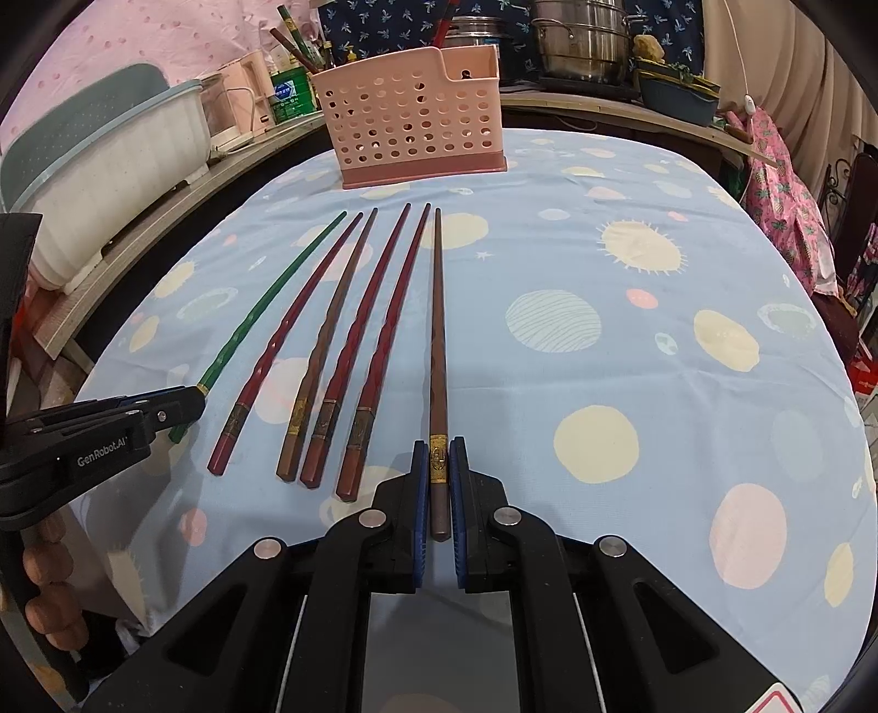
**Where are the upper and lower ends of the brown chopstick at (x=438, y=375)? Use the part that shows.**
(x=438, y=208) and (x=439, y=542)

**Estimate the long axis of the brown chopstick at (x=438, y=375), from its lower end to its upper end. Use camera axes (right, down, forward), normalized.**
(0.00, -0.74, 0.67)

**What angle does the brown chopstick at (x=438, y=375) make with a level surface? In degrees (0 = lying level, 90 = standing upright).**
2°

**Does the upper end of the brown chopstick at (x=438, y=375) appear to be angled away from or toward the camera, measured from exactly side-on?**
Away from the camera

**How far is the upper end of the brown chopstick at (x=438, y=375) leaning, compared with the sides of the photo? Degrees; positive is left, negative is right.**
0

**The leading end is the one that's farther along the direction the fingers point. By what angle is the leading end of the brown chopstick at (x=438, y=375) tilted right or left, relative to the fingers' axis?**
Left by 1°

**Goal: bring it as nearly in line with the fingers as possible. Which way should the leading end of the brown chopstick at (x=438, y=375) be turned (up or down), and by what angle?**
Turn it down by 35°

